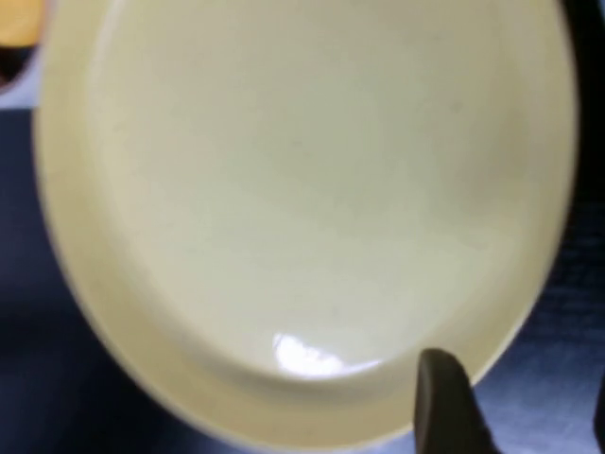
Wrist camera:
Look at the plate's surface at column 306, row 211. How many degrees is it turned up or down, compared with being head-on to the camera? 6° down.
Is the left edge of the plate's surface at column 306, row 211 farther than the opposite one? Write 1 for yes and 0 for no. 1
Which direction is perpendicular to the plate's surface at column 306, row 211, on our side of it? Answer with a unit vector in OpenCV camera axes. [-0.48, 0.12, -0.87]
